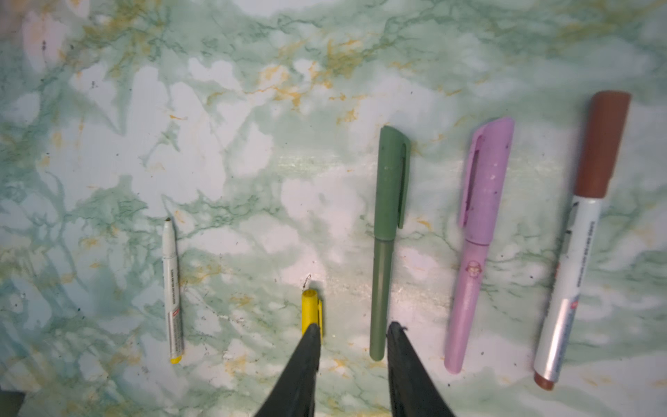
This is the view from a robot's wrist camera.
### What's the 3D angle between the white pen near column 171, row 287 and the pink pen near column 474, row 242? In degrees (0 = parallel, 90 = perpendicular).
4°

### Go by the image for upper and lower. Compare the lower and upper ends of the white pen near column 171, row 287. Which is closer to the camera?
Upper

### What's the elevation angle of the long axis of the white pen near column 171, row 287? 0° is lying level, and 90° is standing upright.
1°

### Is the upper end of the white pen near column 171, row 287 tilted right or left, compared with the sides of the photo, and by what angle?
Left by 3°

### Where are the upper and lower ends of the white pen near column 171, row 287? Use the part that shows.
column 167, row 218 and column 176, row 363

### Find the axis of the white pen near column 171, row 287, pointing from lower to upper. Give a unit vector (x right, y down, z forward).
(0.10, -0.96, -0.25)

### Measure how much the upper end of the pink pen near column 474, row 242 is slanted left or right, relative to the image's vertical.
Right by 10°

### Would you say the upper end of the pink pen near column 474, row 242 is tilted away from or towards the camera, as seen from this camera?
Towards

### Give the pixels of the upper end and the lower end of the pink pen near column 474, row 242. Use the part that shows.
column 496, row 117 and column 452, row 373

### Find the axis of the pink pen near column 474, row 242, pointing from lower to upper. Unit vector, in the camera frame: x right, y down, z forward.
(0.03, -0.97, -0.25)

